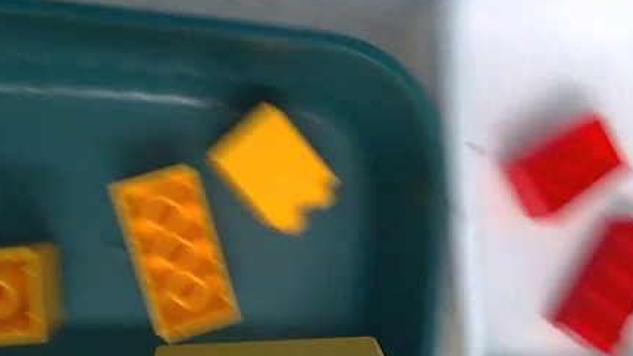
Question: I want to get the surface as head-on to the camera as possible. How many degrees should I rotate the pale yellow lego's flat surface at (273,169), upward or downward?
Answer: turn it downward by 2°

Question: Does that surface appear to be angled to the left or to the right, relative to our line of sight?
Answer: to the right

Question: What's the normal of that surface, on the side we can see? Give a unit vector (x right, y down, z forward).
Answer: x=0.25, y=-0.02, z=-0.97

